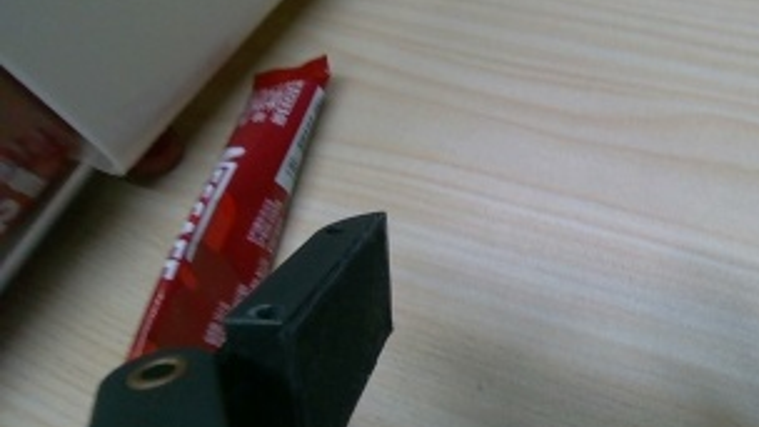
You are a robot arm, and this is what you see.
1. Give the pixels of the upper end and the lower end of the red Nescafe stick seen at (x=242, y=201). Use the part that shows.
(x=309, y=50) and (x=169, y=367)
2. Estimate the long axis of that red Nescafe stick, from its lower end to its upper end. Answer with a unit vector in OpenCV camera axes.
[0.18, -0.79, 0.58]
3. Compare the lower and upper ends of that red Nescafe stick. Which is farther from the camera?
The upper end.
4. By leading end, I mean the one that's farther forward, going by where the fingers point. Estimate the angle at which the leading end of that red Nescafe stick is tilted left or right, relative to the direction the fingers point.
Right by 2°.
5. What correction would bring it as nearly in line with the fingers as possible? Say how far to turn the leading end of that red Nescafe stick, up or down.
Turn it down by 35°.
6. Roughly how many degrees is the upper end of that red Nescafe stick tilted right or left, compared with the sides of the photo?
Right by 24°.
